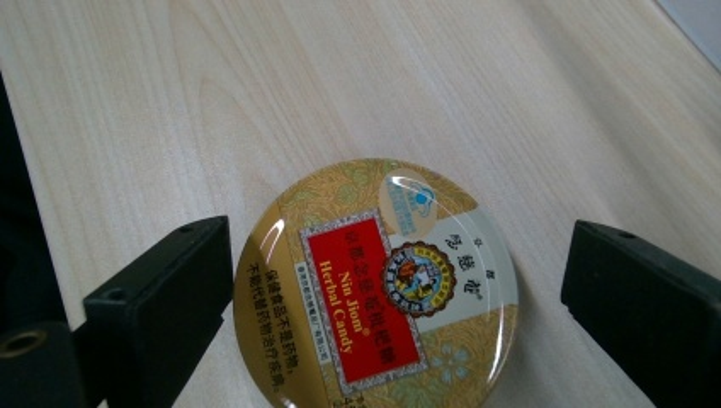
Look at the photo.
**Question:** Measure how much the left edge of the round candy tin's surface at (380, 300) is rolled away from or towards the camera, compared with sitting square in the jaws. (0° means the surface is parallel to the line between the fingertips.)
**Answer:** away by 2 degrees

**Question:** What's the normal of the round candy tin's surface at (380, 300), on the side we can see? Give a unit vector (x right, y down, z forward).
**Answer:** [-0.03, -0.25, -0.97]

